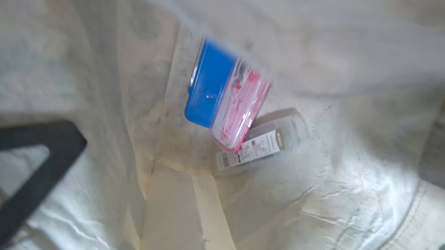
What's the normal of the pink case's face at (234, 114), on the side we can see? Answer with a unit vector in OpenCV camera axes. (-0.57, 0.18, -0.80)
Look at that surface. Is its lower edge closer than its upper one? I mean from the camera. No
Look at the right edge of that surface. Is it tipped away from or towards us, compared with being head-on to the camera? Towards
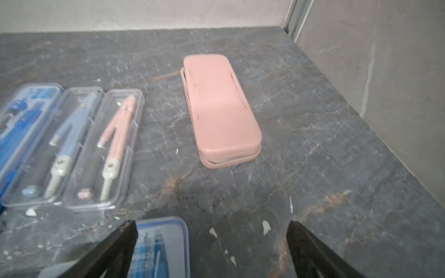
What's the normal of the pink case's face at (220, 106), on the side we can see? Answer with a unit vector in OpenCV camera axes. (0.08, -0.56, -0.82)
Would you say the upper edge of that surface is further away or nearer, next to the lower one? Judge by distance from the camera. Further away
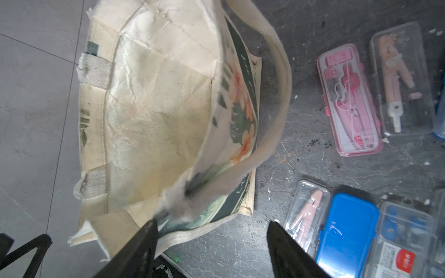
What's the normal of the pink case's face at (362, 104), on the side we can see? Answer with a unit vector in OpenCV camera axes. (-0.46, -0.08, -0.88)
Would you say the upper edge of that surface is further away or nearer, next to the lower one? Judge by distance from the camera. Further away
